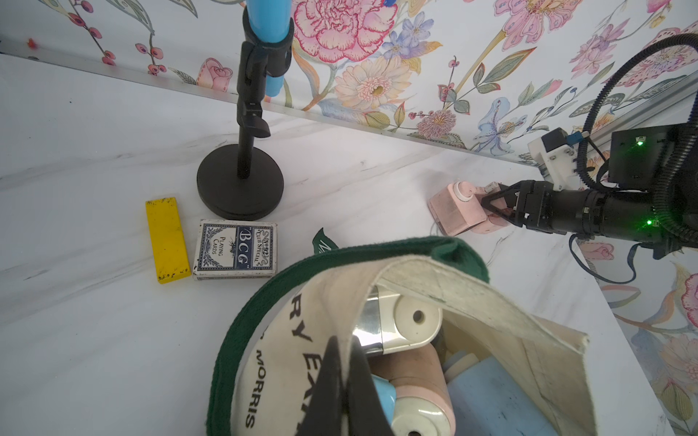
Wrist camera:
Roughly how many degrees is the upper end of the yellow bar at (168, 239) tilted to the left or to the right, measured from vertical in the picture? 11 degrees to the left
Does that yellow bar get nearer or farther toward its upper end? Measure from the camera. farther
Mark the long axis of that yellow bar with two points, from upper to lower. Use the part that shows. (160, 198) and (176, 280)
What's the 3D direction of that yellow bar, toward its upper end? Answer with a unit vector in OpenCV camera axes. [-0.39, -0.89, 0.25]
